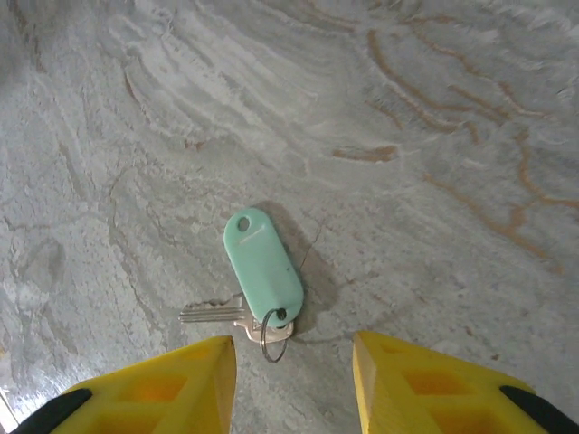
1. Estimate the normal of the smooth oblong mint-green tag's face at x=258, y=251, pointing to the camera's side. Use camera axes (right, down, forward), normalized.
x=-0.40, y=-0.22, z=-0.89
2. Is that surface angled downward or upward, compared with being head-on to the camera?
up
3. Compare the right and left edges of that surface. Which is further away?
left
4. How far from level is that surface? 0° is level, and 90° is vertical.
3°
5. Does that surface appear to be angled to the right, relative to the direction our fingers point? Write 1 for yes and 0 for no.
0
